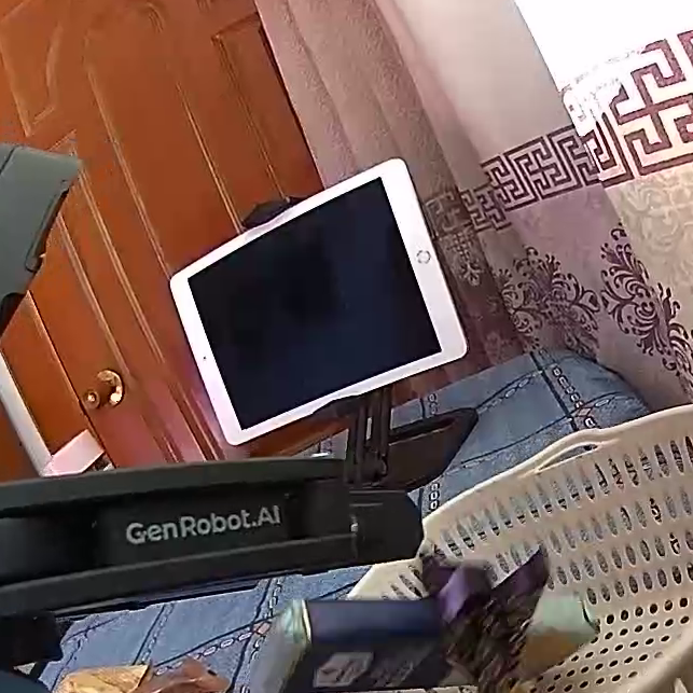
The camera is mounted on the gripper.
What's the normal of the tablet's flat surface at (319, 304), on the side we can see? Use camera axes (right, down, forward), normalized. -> (-0.40, 0.12, -0.91)
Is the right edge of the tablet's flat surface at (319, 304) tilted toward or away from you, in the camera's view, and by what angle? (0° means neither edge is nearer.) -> toward by 26 degrees
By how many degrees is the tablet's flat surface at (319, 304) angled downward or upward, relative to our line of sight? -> down by 4 degrees
